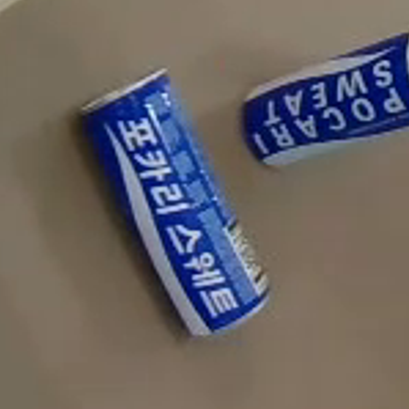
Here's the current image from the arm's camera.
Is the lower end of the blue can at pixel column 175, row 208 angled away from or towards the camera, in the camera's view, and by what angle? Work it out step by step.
Ends: lower column 231, row 328; upper column 125, row 86
Axis, upper to lower (right, down, forward): (0.41, 0.90, 0.15)
Result: 8° away
